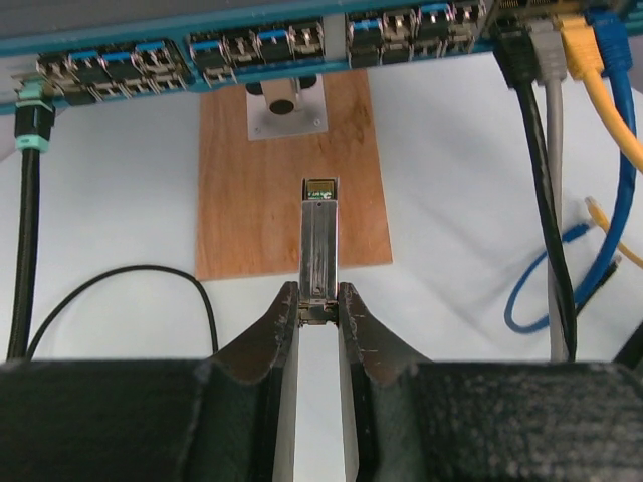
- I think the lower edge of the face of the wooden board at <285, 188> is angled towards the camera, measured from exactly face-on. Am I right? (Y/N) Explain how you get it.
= Normal (right, down, forward): (-0.05, -0.28, -0.96)
Result: Y
